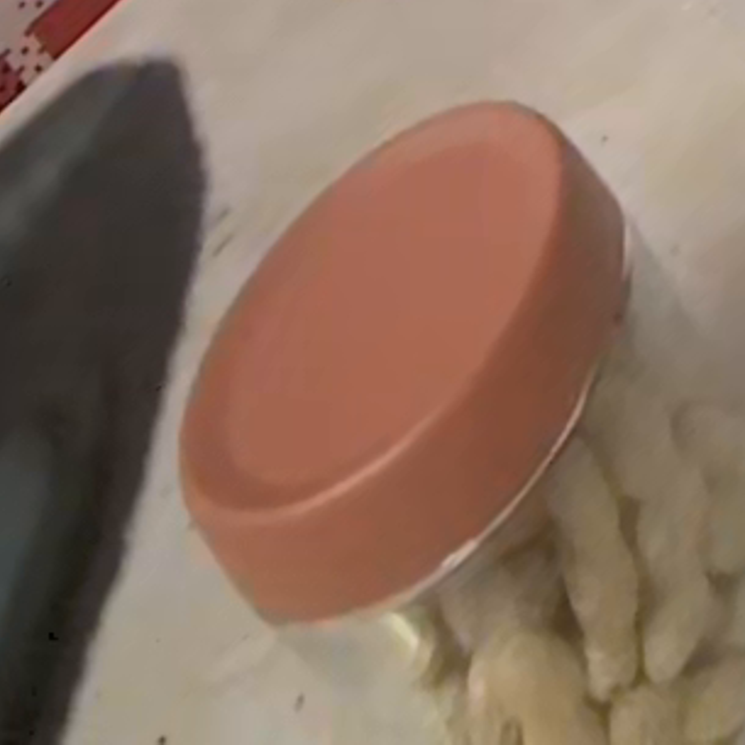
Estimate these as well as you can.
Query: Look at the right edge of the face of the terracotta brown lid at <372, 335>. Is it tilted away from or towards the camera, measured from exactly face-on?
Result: Towards the camera
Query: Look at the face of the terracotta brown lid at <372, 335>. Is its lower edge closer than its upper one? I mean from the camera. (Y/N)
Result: Y
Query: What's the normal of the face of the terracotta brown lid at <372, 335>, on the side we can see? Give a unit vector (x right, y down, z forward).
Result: [-0.56, -0.57, -0.60]
